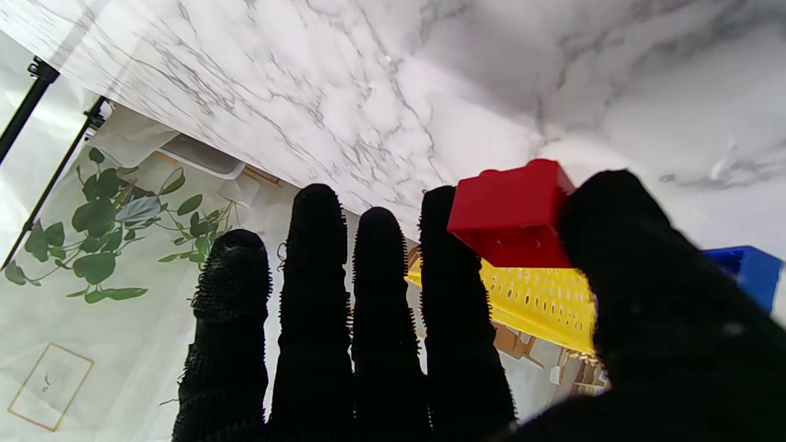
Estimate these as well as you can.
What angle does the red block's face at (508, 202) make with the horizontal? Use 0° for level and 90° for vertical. 83°
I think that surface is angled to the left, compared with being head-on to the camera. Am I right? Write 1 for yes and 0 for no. 1
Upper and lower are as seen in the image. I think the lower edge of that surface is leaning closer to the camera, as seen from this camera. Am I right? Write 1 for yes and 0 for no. 1
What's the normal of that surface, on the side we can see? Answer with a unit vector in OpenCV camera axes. x=-0.66, y=-0.31, z=-0.68
